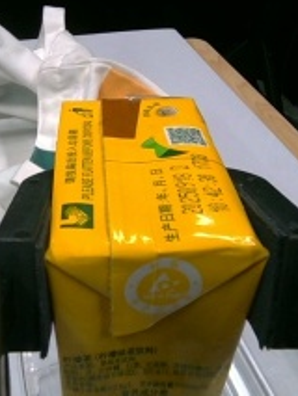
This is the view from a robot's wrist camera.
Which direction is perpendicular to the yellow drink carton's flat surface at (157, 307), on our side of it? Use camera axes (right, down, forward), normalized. [0.15, 0.57, -0.81]
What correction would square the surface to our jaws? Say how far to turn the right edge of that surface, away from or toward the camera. Turn it 3 degrees toward the camera.
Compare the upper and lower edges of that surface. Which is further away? The lower edge.
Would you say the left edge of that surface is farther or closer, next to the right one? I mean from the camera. Closer.
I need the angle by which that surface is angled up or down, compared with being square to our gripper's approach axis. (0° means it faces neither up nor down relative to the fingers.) 13 degrees down.
